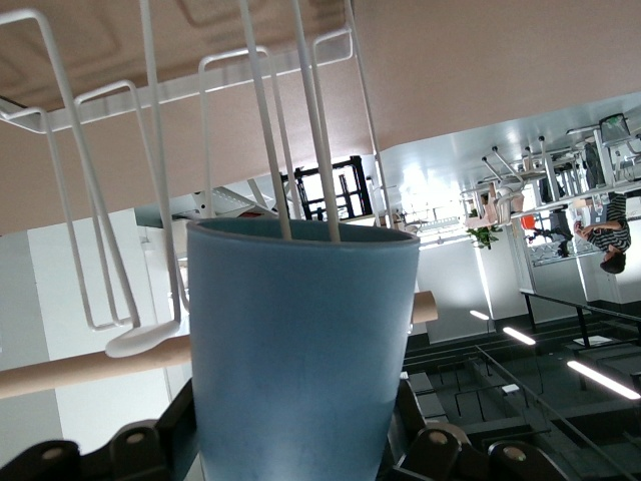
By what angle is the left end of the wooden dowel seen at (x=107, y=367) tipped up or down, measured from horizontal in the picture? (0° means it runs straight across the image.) 9° down
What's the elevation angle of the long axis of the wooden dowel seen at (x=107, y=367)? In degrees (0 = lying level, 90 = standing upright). 1°
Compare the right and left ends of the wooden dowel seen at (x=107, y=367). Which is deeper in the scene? the left end
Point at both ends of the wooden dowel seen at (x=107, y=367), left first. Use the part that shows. (x=0, y=385) and (x=192, y=353)
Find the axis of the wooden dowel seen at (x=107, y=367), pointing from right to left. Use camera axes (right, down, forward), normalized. x=-0.97, y=0.20, z=0.15
